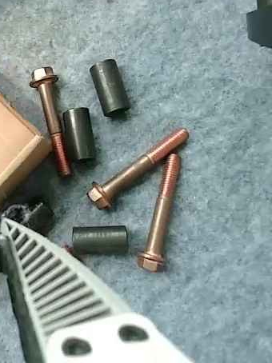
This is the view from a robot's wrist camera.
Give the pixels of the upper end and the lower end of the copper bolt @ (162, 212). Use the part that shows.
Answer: (174, 153) and (149, 270)
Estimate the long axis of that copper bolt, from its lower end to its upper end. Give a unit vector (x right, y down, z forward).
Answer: x=0.21, y=-0.96, z=0.17
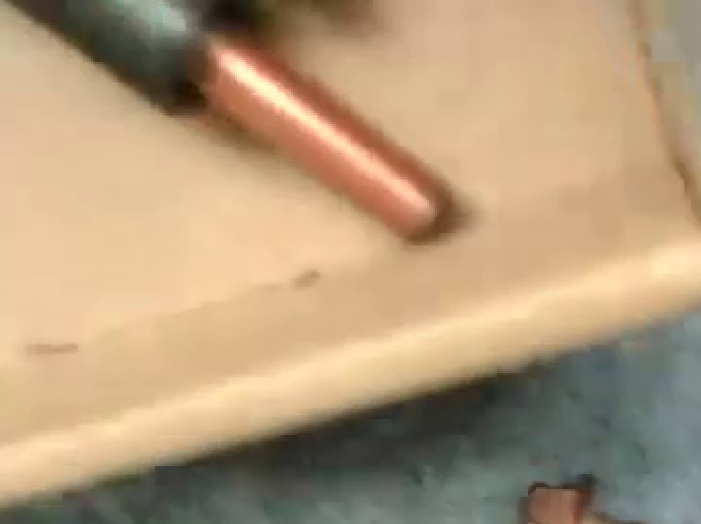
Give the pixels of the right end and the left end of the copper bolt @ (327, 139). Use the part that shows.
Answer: (441, 217) and (199, 52)
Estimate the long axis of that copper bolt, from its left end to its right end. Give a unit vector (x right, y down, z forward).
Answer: x=0.82, y=0.54, z=-0.19
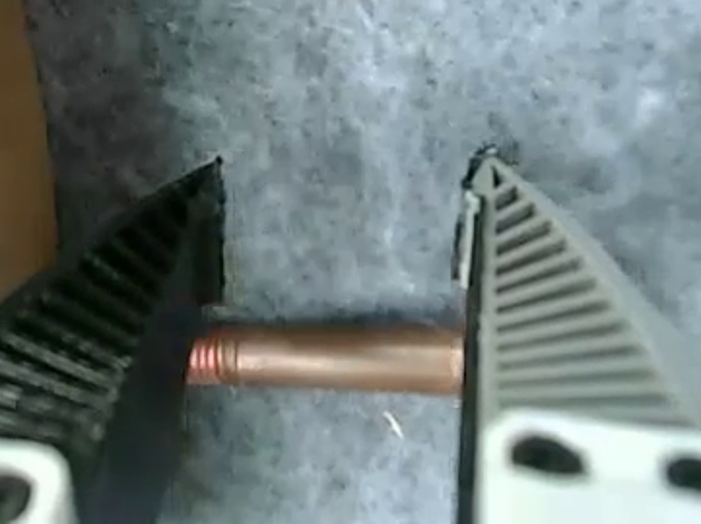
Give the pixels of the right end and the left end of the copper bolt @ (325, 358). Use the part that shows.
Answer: (464, 364) and (190, 352)
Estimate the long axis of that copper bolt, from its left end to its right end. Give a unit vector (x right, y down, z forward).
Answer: x=0.98, y=0.00, z=-0.20
